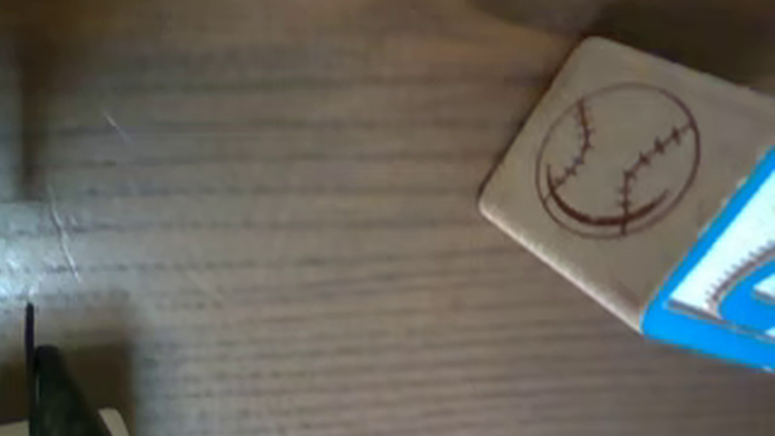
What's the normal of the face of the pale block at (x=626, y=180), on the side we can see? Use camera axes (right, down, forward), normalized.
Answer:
x=-0.74, y=-0.25, z=-0.62
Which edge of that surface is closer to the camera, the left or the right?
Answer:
Right
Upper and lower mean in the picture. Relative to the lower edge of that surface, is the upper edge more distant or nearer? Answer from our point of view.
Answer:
More distant
